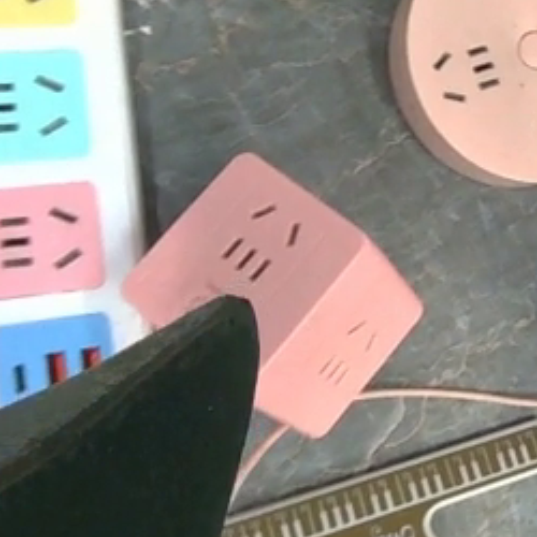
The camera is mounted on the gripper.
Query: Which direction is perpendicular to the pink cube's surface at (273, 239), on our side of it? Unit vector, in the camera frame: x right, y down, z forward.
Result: (-0.43, -0.35, -0.83)
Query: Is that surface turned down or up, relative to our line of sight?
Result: up
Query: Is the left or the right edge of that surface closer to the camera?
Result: right
